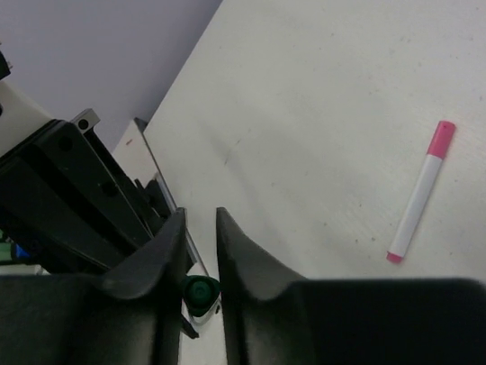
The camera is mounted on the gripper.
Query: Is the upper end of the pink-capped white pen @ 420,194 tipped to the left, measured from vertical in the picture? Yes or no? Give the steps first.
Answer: Ends: upper 449,121; lower 393,263
Result: No.
